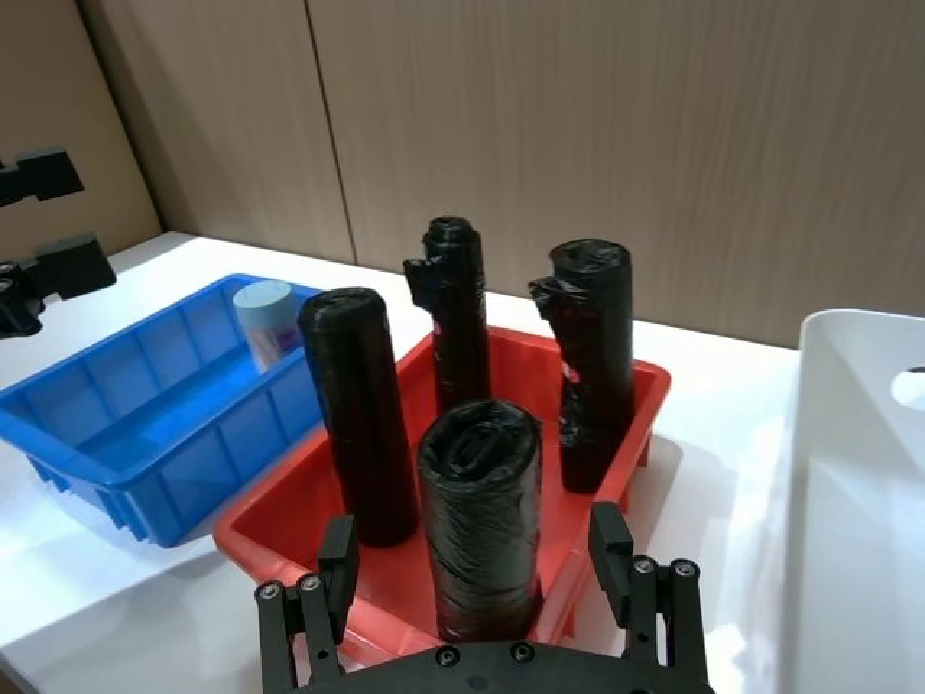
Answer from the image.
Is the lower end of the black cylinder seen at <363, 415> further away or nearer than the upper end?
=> Further away
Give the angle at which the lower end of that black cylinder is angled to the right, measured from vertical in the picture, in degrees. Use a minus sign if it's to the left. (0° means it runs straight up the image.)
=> 11
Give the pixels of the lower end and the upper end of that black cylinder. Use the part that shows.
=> <389, 545> and <337, 289>
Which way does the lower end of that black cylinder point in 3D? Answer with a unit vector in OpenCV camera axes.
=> [0.08, 0.86, 0.50]
